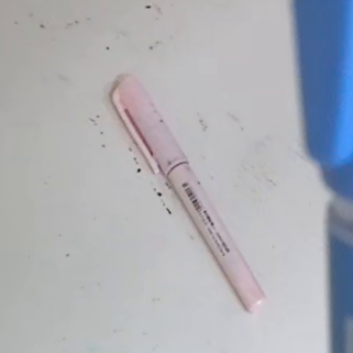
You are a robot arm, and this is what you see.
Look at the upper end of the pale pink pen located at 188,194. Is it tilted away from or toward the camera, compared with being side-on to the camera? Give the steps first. Ends: upper 117,78; lower 258,307
Axis, lower to upper (right, down, forward): (-0.49, -0.78, 0.39)
Result: Away from the camera
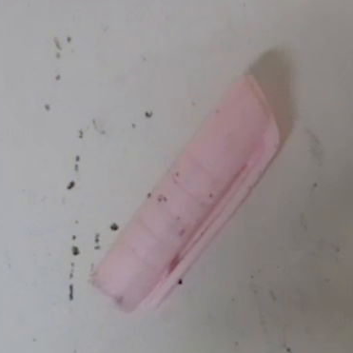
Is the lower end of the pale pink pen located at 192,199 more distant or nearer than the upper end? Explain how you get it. Ends: lower 115,304; upper 271,92
Axis, upper to lower (right, down, forward): (-0.61, 0.78, 0.14)
Result: More distant
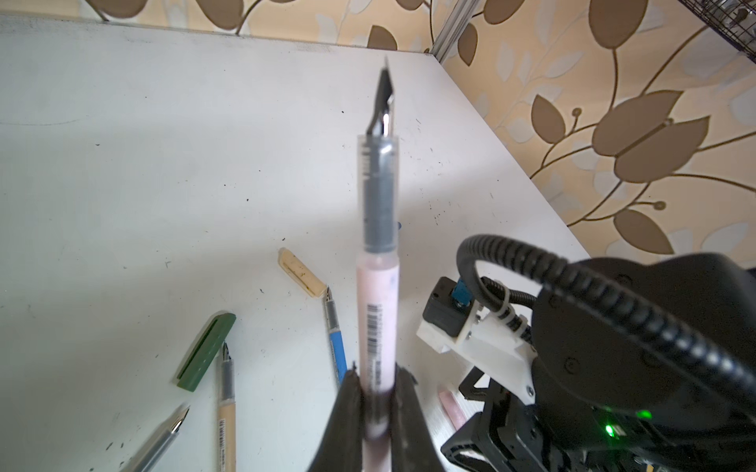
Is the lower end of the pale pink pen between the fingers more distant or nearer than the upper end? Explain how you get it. Ends: lower 377,471; upper 379,67
Axis, upper to lower (right, down, forward): (0.00, 0.96, 0.28)
Result: More distant
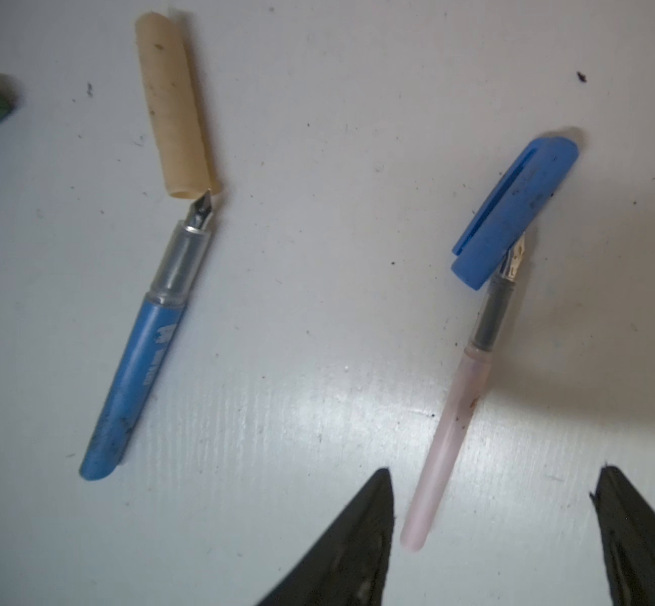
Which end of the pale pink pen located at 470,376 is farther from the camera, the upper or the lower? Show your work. Ends: upper 520,235; lower 409,550
Axis, lower to upper (right, down, forward): (0.22, -0.91, -0.34)
Result: The lower end
